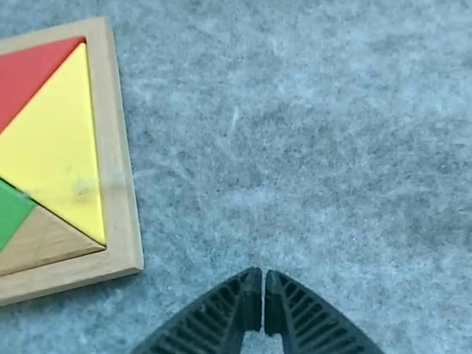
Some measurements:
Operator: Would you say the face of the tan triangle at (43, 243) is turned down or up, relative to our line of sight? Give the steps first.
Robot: Normal (right, down, forward): [-0.18, -0.34, -0.92]
Result: Up
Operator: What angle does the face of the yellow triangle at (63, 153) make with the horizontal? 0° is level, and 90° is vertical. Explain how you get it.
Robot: Normal (right, down, forward): [-0.16, -0.36, -0.92]
Up: [-0.18, -0.35, -0.92]
Result: 1°
